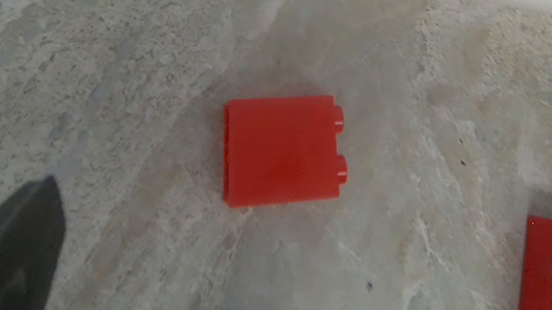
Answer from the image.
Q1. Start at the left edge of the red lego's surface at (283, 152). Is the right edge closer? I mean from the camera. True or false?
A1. false

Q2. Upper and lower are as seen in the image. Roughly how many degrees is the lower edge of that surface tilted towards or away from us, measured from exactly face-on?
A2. 1 degree away from us

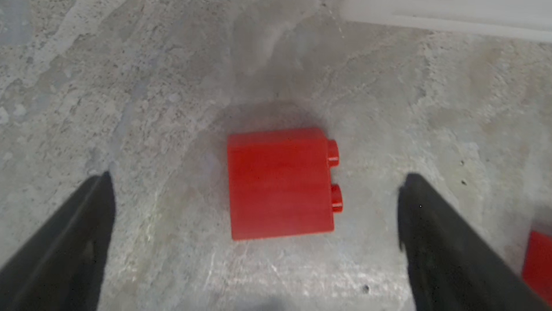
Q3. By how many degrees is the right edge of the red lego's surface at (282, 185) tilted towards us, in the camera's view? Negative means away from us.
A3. -5

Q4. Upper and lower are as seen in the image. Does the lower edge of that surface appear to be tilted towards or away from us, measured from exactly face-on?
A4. away from us

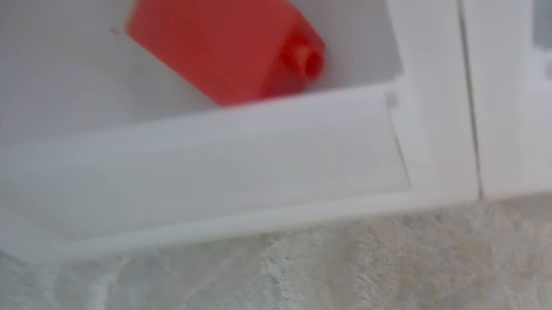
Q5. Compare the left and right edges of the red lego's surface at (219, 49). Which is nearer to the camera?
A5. the right edge

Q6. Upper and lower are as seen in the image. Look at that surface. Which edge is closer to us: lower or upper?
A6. the lower edge

